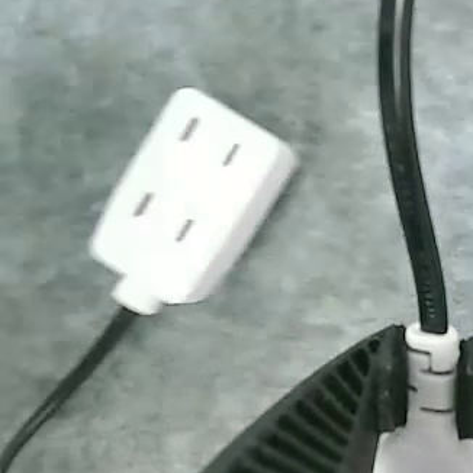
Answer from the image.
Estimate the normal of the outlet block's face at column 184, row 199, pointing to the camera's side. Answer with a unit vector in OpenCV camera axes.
(-0.35, -0.02, -0.94)

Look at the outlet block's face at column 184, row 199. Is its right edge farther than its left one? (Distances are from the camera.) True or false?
False.

